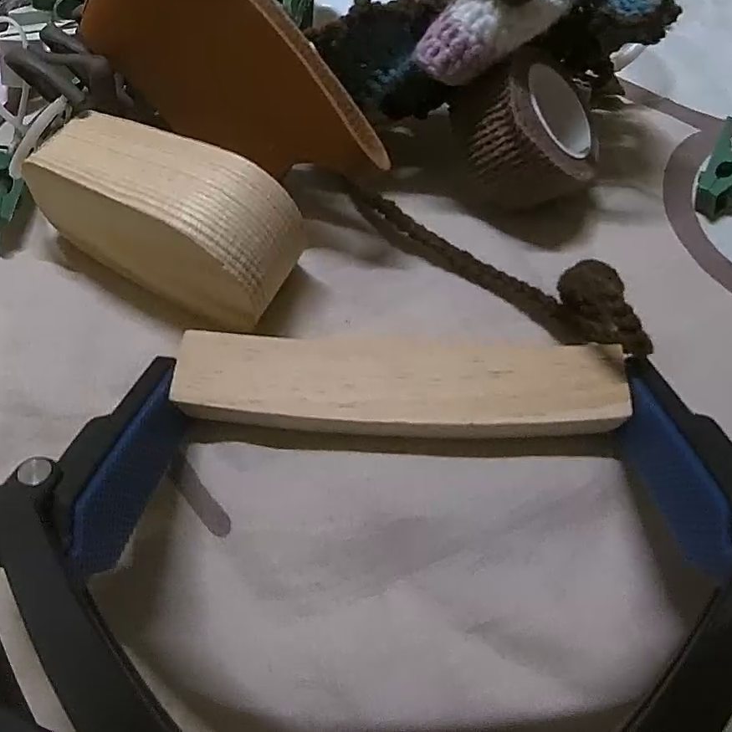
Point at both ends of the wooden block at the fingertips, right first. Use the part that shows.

(630, 393) and (174, 364)

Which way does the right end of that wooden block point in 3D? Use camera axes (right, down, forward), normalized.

x=0.99, y=0.07, z=-0.09

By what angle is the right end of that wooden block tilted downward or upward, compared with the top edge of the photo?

4° downward

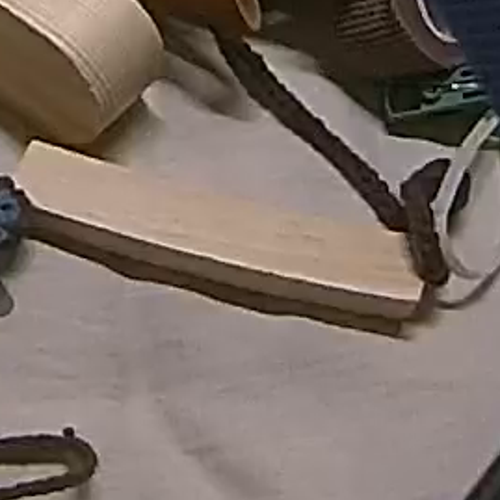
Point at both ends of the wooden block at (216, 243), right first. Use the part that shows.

(425, 288) and (11, 181)

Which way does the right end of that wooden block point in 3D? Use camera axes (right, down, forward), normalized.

x=0.95, y=0.30, z=0.04

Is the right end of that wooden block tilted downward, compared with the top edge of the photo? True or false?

true

